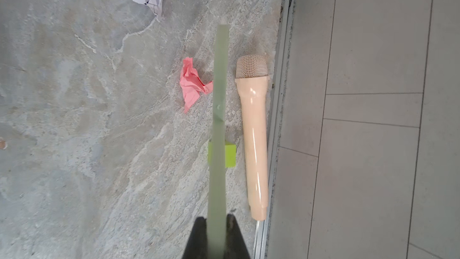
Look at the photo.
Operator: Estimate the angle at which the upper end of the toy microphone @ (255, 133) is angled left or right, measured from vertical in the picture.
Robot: 3° left.
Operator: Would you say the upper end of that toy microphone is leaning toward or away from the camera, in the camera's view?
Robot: Toward.
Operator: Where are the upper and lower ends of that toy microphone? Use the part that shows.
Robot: (251, 54) and (259, 221)
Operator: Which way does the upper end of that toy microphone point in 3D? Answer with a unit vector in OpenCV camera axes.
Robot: x=-0.07, y=-0.96, z=-0.26
